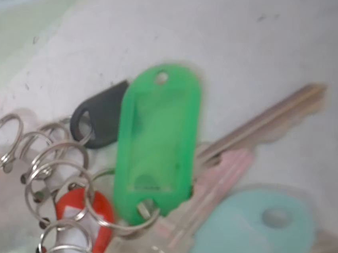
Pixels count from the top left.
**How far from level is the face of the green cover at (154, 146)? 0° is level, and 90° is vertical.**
2°

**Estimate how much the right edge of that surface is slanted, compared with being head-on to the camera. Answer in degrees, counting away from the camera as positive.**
3

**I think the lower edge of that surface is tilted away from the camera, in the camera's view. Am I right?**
nope

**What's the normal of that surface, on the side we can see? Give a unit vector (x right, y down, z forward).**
[0.08, -0.40, -0.91]

